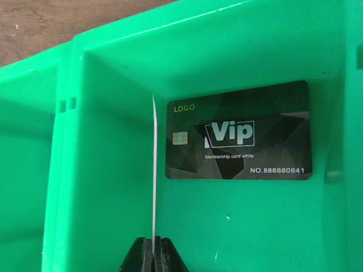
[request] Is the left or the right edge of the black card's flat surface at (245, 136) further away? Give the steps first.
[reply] Normal (right, down, forward): x=-0.43, y=-0.15, z=-0.89
Result: left
